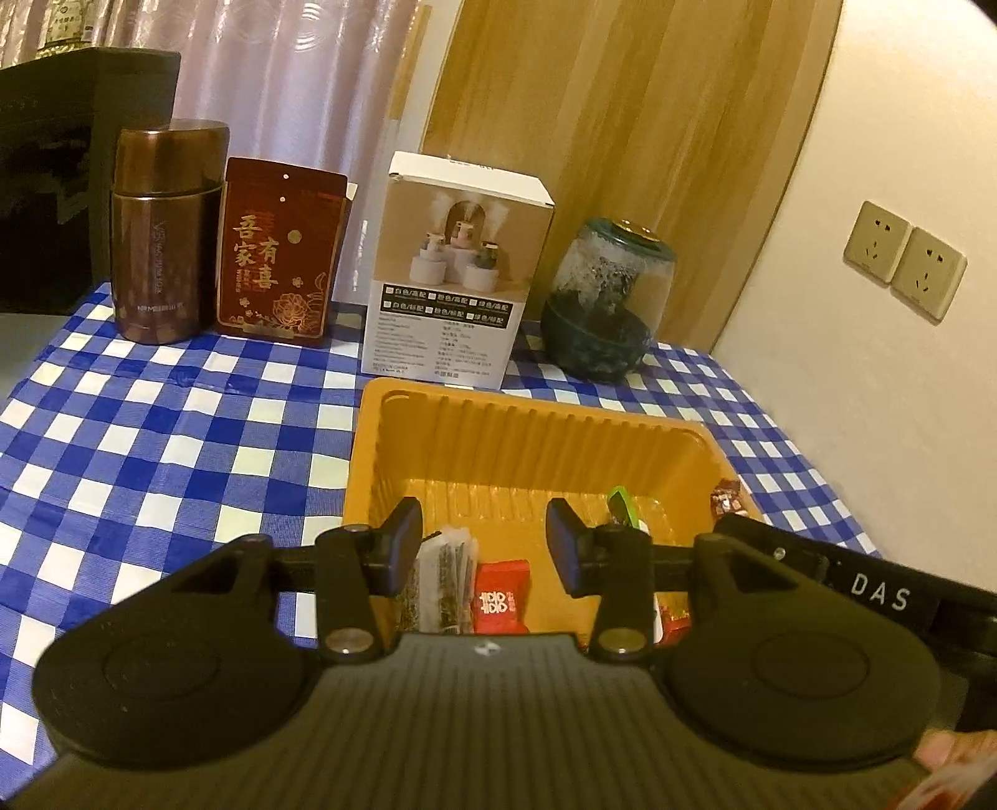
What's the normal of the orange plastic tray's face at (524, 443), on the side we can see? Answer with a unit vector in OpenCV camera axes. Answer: (0.18, 0.38, -0.91)
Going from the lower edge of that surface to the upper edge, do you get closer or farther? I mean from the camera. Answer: closer
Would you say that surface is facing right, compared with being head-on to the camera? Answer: yes
